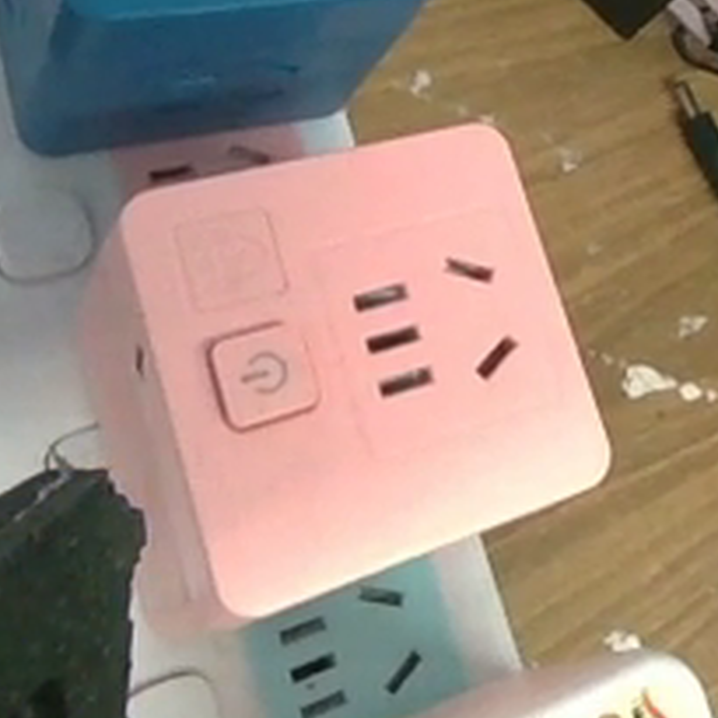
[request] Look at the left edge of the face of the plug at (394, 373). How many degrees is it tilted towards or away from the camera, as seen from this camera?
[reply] Towards the camera by 17°
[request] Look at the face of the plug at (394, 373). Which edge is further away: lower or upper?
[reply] The upper edge
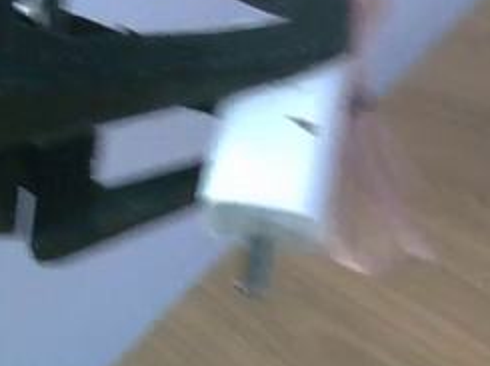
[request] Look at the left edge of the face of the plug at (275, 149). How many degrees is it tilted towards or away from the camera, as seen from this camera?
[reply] Away from the camera by 11°
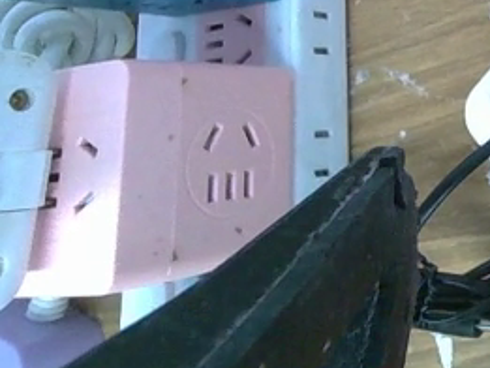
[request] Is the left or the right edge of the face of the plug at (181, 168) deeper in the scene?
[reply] The right edge
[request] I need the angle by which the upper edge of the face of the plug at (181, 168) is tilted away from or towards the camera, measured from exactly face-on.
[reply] Away from the camera by 3°
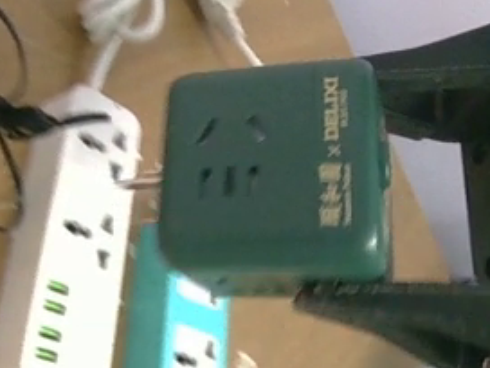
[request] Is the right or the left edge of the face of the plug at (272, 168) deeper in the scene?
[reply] The left edge
